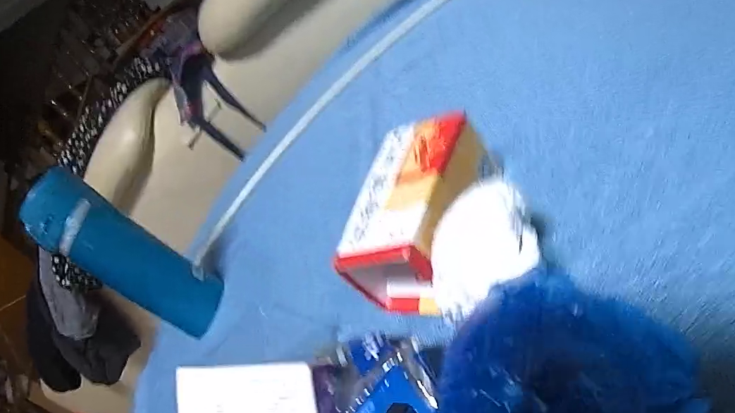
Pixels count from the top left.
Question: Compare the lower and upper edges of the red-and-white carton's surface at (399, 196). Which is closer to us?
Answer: lower

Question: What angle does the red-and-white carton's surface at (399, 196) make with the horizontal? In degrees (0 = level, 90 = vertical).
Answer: 2 degrees

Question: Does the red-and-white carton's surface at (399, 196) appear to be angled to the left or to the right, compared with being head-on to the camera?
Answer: left

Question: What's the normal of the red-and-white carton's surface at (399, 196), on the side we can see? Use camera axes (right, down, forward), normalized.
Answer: [-0.64, -0.57, -0.51]

